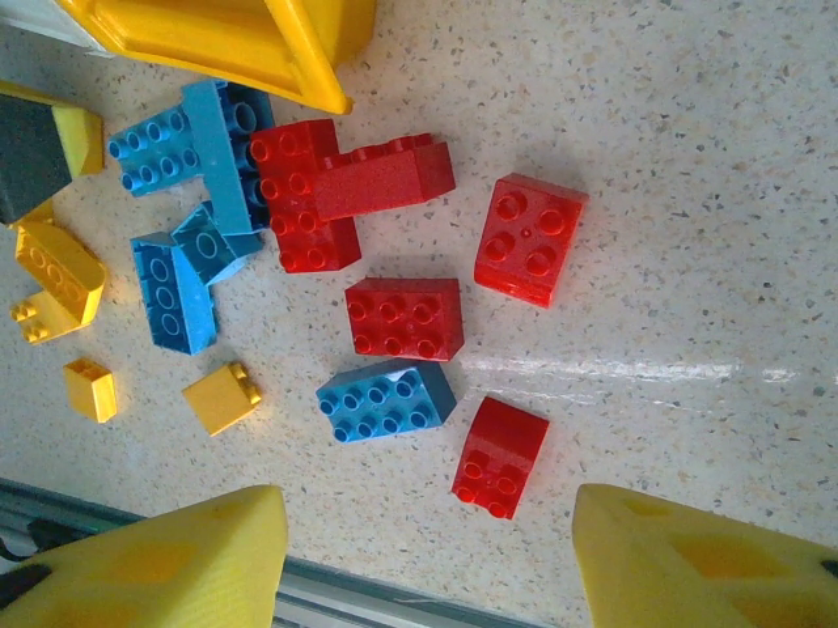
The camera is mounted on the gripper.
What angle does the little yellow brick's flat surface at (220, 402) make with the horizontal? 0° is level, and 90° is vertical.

45 degrees.

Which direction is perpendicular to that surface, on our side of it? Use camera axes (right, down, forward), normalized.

(0.22, -0.03, -0.97)

